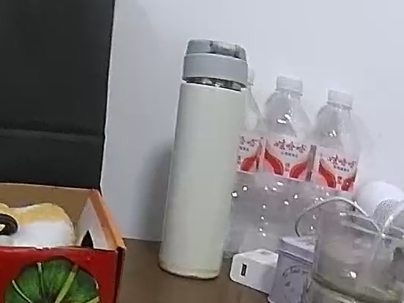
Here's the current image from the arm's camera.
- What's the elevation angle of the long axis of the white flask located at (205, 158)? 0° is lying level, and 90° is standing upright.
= 88 deg.
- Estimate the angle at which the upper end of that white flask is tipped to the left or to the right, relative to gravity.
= 2 deg left.
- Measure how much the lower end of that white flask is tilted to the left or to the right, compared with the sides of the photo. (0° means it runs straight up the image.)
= 6 deg left.
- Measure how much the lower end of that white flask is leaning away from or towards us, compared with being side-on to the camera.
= 3 deg away.
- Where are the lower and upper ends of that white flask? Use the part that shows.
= (190, 277) and (216, 41)
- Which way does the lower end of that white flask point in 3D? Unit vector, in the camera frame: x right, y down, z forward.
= [-0.13, 0.99, 0.04]
